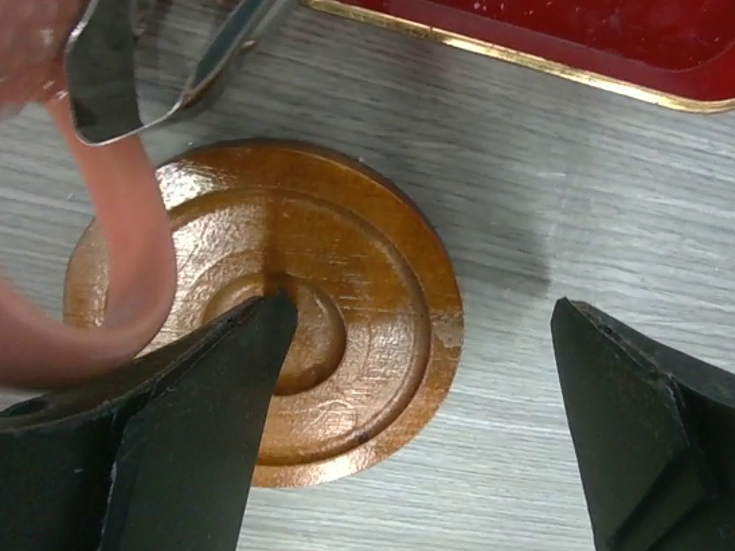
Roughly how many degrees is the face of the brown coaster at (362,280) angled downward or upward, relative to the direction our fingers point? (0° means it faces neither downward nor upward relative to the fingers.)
Up by 31 degrees.

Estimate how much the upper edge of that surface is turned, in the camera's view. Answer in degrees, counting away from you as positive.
-23

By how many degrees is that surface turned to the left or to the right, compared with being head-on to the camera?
Left by 4 degrees.

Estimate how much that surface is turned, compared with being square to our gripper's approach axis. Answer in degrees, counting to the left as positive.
-3

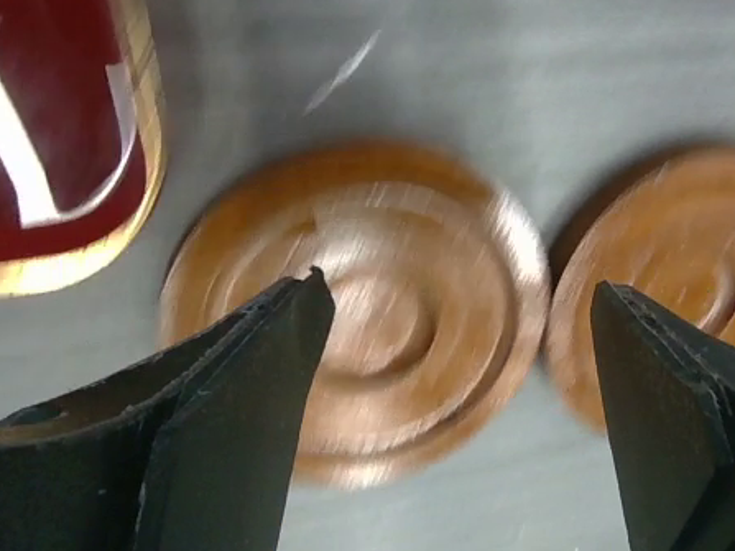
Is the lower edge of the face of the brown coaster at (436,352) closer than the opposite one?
No.

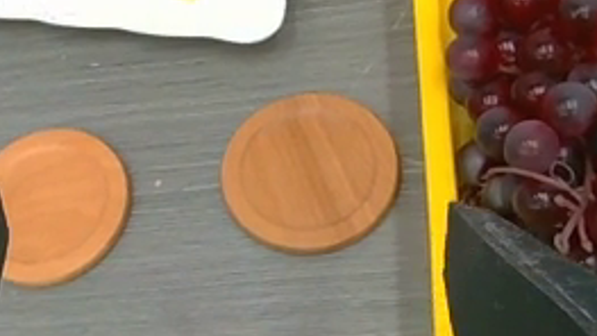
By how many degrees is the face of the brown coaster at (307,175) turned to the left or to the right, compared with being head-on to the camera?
Left by 6 degrees.

